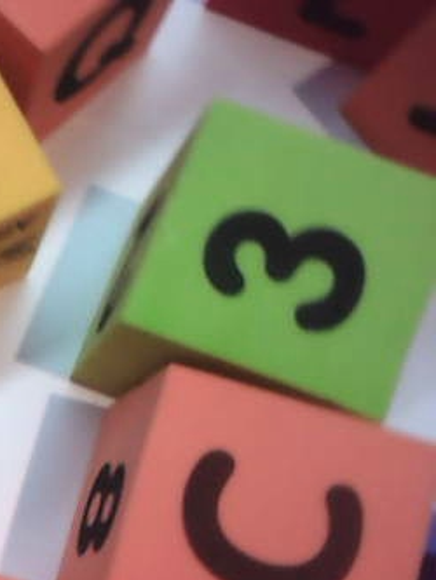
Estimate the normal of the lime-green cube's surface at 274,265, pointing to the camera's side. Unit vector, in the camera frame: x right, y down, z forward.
x=0.35, y=-0.30, z=-0.89
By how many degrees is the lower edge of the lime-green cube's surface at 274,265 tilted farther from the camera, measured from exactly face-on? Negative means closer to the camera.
-20
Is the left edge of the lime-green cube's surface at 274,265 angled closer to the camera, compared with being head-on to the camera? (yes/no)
yes
